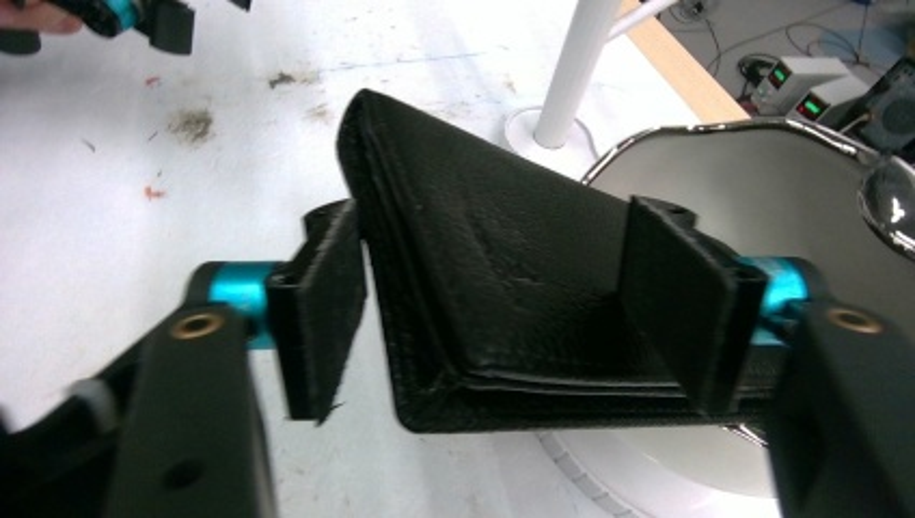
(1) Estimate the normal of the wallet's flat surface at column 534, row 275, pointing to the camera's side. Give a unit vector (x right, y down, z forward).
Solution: x=0.36, y=-0.66, z=-0.66
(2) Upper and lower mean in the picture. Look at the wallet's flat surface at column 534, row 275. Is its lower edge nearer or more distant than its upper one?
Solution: Nearer.
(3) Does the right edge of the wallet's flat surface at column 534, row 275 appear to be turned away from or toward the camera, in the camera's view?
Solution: Away from the camera.
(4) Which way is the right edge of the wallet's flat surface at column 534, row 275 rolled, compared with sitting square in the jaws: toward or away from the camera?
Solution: Away from the camera.
